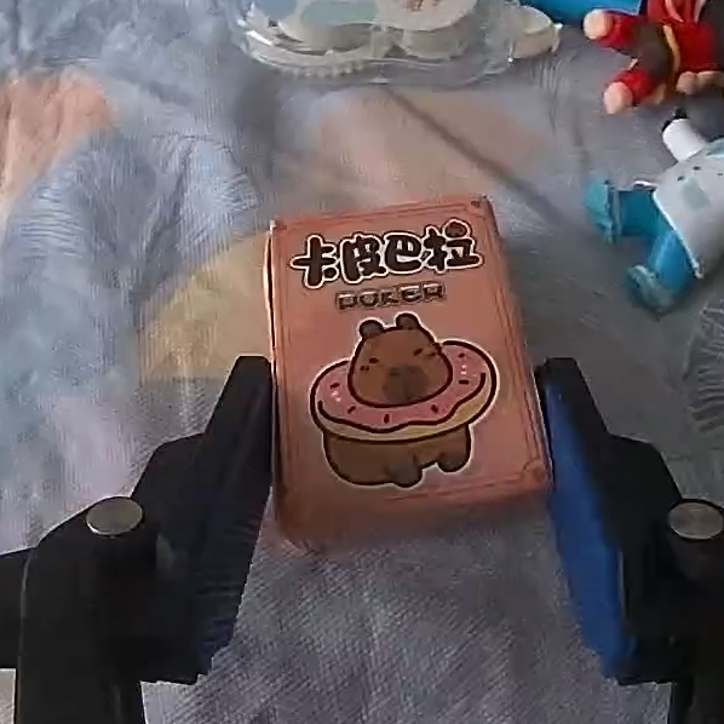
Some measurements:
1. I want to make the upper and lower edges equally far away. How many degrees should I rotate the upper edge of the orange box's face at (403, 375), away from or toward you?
Turn it 22 degrees toward me
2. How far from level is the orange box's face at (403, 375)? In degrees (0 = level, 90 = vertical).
1 degree
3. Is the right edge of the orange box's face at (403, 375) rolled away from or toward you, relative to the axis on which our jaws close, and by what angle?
3 degrees toward
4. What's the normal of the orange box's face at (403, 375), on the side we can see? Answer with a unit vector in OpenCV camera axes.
(-0.08, -0.40, -0.91)
